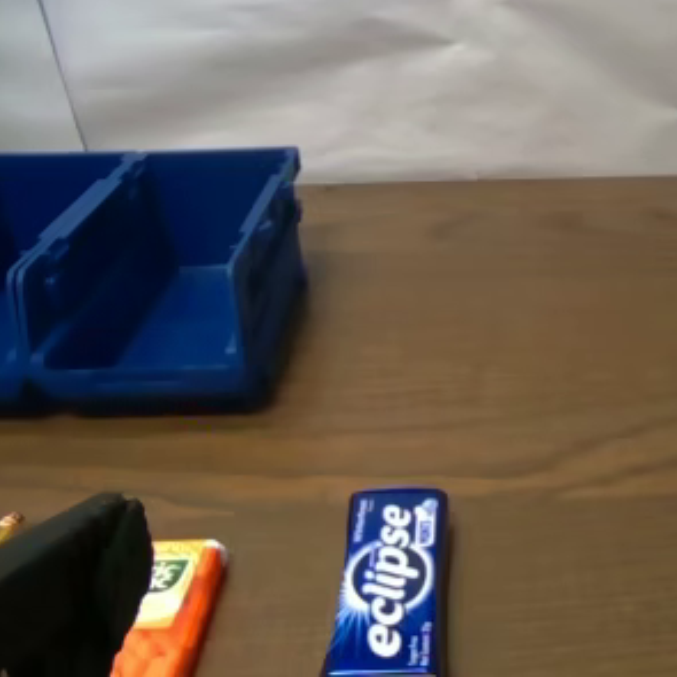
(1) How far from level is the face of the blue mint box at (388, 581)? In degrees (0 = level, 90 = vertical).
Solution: 1°
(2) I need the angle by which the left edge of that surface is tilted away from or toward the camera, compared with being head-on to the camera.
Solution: 6° away
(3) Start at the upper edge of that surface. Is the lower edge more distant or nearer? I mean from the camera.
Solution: Nearer
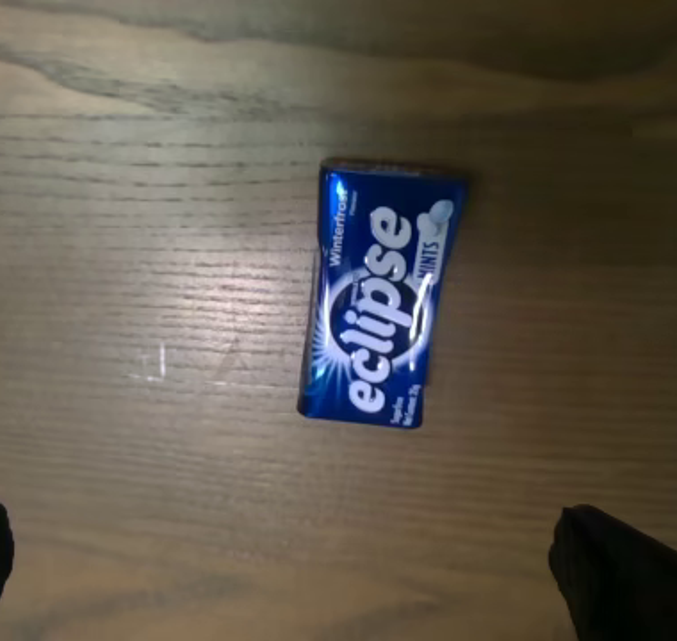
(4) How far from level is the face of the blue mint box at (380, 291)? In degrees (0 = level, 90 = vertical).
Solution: 1°
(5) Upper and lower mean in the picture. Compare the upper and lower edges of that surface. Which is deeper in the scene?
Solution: Lower
